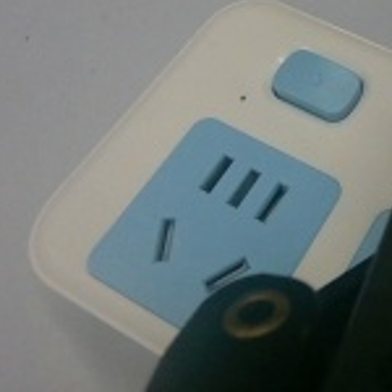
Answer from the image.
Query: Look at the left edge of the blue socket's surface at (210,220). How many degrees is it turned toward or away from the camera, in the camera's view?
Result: away by 20°
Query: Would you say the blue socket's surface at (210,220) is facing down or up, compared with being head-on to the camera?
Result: up
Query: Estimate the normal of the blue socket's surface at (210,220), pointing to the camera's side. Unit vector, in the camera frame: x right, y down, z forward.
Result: [-0.34, -0.35, -0.87]
